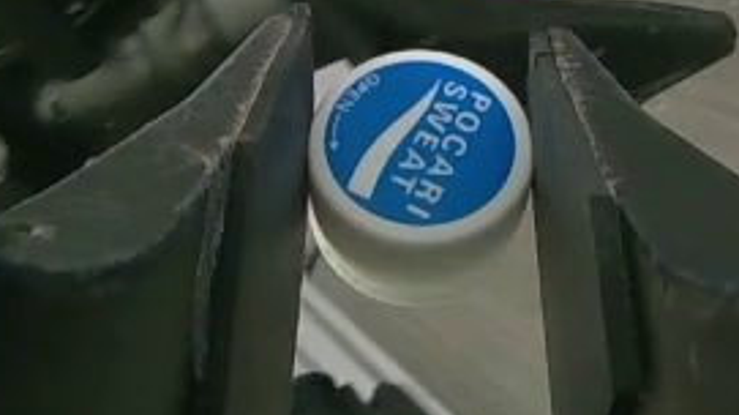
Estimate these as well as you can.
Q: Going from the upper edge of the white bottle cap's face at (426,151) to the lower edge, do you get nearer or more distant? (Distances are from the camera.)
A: Nearer.
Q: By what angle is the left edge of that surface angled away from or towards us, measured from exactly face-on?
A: Towards us by 7°.
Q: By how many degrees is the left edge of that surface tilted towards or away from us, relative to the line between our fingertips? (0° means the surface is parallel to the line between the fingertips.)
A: Towards us by 7°.
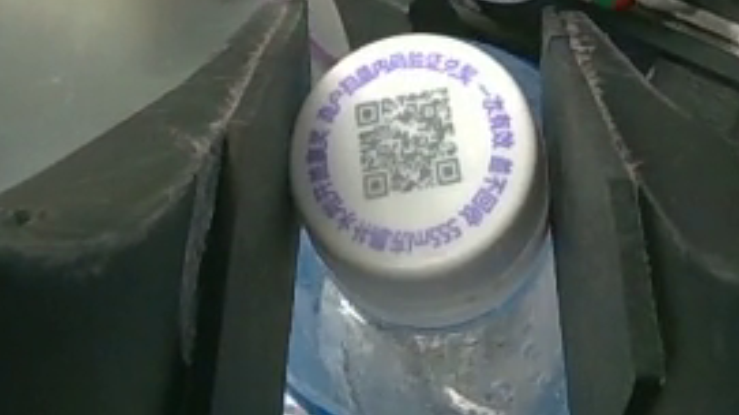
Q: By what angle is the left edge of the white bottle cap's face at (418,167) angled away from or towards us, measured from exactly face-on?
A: Away from us by 7°.
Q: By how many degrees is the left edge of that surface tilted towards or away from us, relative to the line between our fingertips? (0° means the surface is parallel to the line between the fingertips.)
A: Away from us by 5°.
